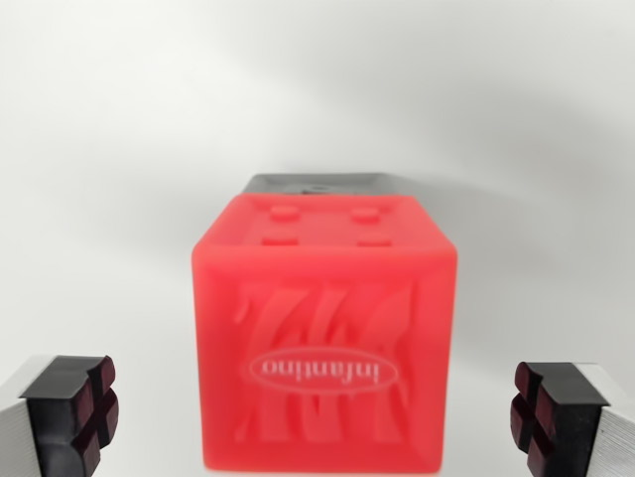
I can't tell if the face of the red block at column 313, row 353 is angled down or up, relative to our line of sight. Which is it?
Down

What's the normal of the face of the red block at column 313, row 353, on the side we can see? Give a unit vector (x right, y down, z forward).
x=-0.01, y=0.23, z=-0.97

